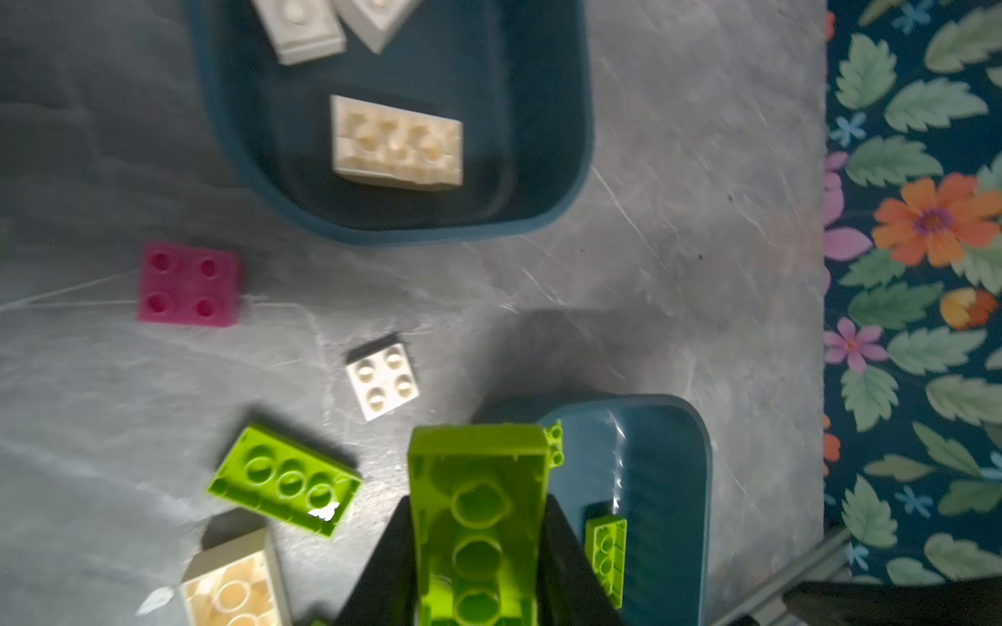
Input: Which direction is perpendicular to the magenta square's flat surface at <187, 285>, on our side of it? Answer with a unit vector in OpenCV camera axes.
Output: [0.40, 0.04, -0.91]
